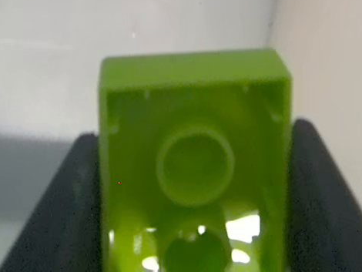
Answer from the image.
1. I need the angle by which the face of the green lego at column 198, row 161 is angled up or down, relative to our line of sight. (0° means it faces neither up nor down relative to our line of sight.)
31° down.
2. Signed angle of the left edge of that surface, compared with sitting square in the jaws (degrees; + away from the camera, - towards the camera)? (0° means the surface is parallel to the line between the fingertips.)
-5
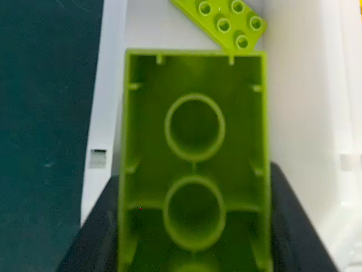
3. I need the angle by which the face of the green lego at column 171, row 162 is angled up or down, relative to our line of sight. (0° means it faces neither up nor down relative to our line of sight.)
11° down.
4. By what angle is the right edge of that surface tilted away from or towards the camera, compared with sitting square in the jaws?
4° away from the camera.
